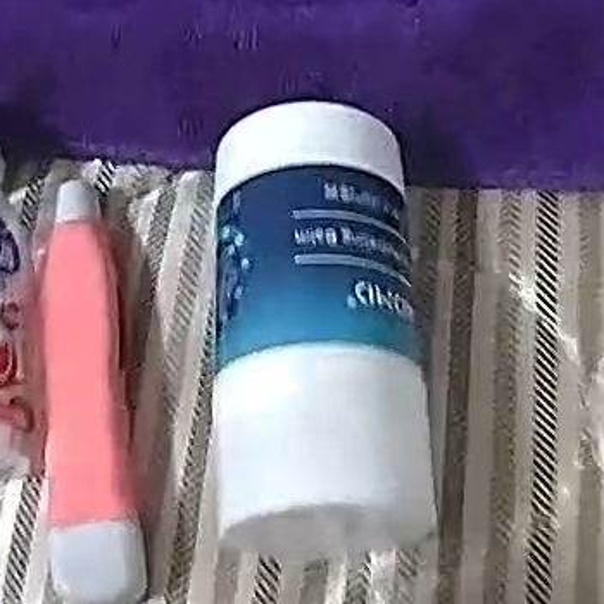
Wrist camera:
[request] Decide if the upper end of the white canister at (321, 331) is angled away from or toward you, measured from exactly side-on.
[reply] away
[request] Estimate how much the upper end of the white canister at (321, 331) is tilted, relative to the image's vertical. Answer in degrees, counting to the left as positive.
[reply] 3
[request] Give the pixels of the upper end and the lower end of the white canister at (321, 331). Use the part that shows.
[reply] (311, 101) and (335, 560)
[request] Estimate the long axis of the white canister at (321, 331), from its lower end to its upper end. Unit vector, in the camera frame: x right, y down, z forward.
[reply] [-0.04, -0.90, 0.43]
